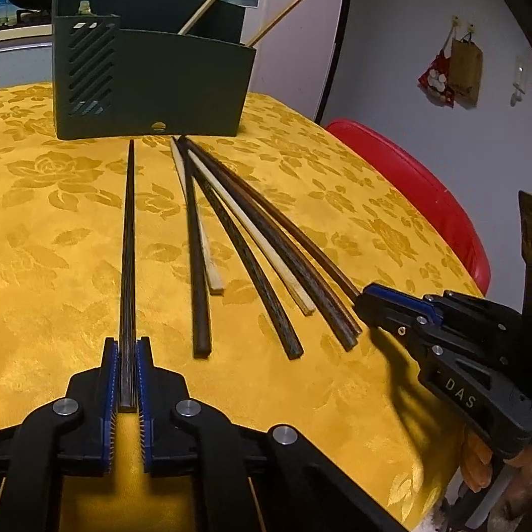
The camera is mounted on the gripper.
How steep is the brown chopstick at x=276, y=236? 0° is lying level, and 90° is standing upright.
0 deg.

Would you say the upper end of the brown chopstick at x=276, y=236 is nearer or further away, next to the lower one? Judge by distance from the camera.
Further away.

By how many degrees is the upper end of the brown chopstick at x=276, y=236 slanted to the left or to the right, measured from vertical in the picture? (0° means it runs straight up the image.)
Left by 39 deg.

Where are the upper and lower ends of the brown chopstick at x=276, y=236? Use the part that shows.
x=182, y=137 and x=354, y=346

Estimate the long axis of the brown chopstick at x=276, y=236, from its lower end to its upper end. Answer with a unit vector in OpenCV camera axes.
(-0.53, -0.71, 0.46)

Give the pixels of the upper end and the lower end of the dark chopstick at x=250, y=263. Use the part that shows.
x=194, y=171 and x=297, y=358

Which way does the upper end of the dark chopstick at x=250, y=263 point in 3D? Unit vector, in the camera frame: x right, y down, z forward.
(-0.42, -0.71, 0.57)

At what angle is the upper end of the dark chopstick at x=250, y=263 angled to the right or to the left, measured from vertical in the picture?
Left by 29 deg.

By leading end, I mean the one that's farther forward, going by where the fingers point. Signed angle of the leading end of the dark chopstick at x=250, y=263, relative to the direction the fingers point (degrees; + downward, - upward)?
-31

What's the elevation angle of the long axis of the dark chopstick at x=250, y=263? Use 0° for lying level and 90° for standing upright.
1 deg.

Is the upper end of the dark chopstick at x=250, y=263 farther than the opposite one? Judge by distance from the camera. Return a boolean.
True

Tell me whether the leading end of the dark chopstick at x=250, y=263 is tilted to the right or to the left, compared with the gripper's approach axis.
Left.

